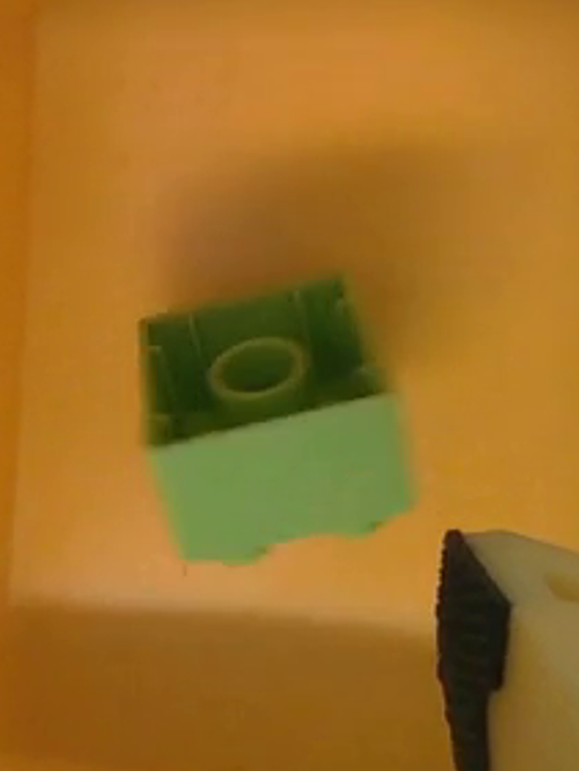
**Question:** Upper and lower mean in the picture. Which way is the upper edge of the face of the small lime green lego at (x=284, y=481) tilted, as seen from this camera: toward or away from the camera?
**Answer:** Toward the camera.

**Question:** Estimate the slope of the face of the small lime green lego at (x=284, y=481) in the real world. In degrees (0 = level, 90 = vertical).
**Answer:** 13°.

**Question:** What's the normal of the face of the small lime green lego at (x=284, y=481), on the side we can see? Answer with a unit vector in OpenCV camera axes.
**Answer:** x=0.05, y=0.41, z=-0.91

